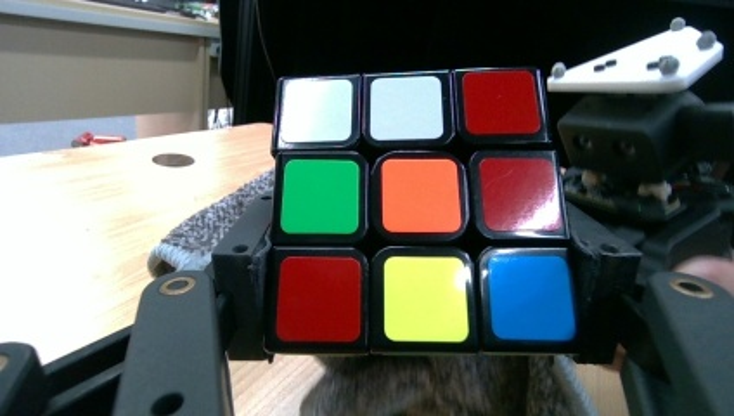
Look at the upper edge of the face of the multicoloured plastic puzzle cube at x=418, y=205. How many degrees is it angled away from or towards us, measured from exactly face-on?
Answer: Away from us by 14 degrees.
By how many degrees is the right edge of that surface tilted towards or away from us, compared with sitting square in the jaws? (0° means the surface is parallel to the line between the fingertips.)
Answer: Towards us by 4 degrees.
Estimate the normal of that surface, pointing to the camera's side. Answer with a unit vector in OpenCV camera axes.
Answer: x=-0.06, y=-0.23, z=-0.97
